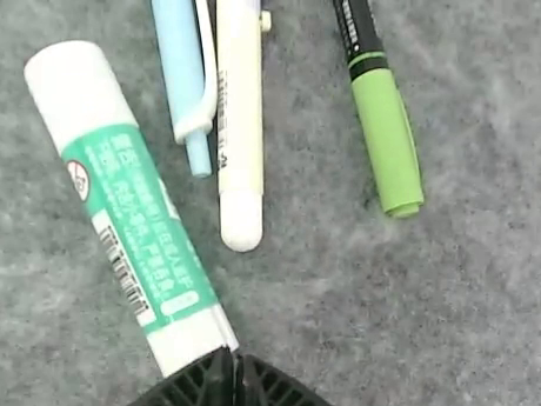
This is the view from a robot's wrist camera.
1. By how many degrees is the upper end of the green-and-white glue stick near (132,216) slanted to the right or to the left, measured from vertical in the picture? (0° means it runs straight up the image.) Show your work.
Ends: upper (52,45); lower (202,364)
Result: 25° left
